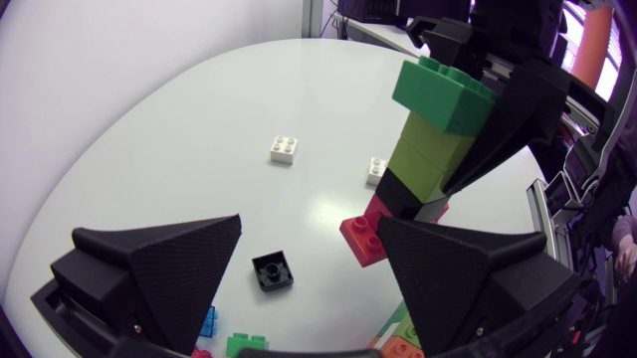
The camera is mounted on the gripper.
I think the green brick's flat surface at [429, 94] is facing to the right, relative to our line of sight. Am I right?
No

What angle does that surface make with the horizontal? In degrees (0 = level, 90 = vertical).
79 deg

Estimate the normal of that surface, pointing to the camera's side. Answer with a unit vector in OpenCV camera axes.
x=-0.88, y=0.14, z=-0.45

